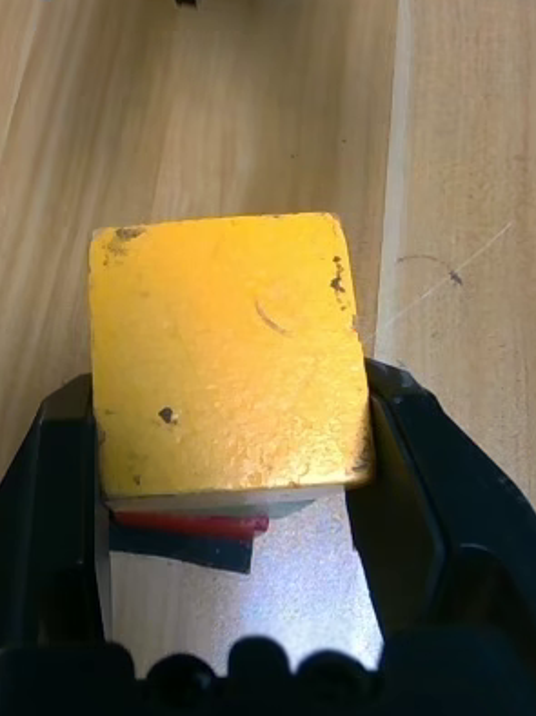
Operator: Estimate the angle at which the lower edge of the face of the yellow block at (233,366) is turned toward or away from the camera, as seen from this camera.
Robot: toward by 13 deg
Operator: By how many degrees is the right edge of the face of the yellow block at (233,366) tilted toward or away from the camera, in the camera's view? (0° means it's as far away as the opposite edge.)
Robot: away by 6 deg
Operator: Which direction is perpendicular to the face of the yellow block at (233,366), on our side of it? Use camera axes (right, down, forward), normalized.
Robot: [0.15, -0.23, -0.96]
